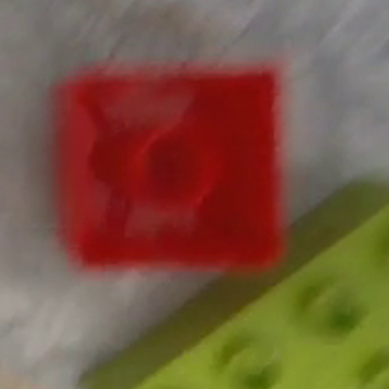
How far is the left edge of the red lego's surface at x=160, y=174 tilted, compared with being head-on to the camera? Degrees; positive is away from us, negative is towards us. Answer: -6
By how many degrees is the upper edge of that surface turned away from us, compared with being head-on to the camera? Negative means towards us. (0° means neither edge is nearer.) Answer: -11
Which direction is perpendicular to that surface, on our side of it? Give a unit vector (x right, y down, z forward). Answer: x=0.13, y=0.20, z=-0.97
